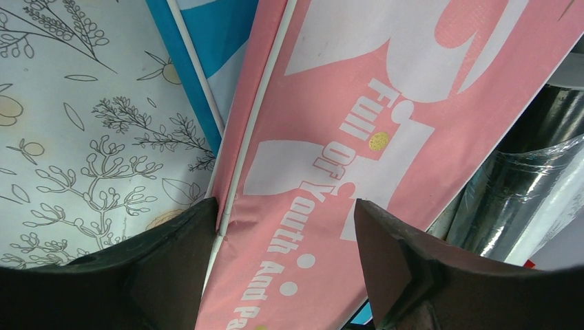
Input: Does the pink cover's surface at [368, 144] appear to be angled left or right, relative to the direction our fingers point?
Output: right
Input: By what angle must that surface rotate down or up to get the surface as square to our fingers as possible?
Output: turn it down by 19 degrees
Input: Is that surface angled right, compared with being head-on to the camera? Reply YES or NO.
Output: YES
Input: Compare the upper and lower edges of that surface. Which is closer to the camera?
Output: the upper edge
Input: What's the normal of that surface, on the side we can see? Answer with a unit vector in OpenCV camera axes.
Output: (0.31, 0.49, -0.81)
